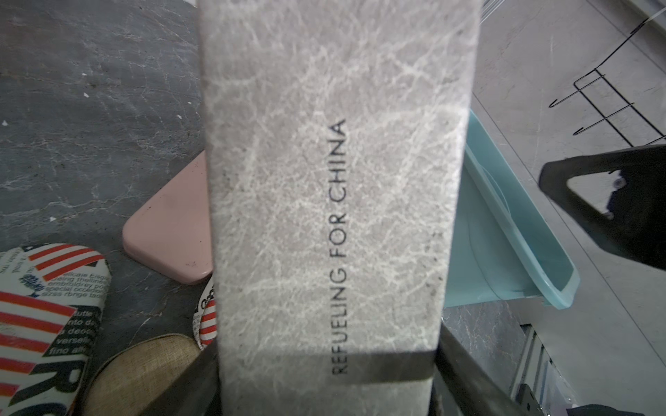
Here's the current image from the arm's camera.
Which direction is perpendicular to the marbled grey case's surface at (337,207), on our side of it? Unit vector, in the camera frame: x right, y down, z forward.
[0.04, 0.22, -0.97]

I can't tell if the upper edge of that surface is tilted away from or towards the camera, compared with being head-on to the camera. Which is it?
Towards.

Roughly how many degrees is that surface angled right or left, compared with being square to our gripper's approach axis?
2 degrees right.

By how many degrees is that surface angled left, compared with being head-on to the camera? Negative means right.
-4

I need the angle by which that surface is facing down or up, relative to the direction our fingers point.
16 degrees up.

